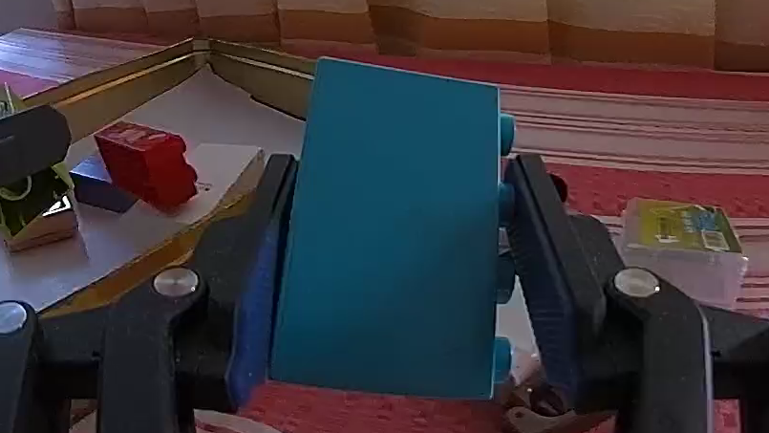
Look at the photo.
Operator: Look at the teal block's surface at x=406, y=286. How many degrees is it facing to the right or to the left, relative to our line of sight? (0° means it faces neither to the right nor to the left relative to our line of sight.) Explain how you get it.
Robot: Normal (right, down, forward): x=0.06, y=-0.25, z=-0.97
Result: 5 degrees right
